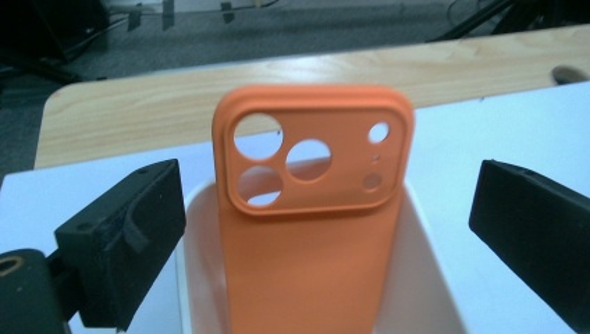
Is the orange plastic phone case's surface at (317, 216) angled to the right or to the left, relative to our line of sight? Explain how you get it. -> Normal (right, down, forward): x=0.14, y=0.44, z=-0.89
Result: To the right.
